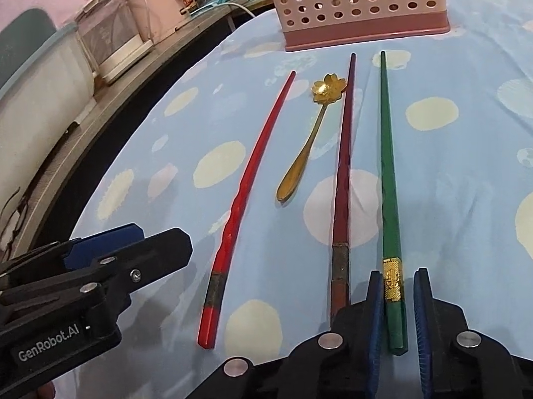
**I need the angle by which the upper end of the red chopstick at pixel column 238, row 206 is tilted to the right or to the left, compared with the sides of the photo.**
right by 18°

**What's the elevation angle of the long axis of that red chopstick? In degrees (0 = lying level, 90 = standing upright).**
0°

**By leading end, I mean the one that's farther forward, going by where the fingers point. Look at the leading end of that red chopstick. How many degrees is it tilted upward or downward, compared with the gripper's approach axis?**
up by 38°

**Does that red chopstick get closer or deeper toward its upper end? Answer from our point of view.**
deeper

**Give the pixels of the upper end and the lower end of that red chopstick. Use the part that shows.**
column 294, row 71 and column 204, row 348

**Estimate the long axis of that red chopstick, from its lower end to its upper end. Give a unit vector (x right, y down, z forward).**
x=0.23, y=-0.78, z=0.58

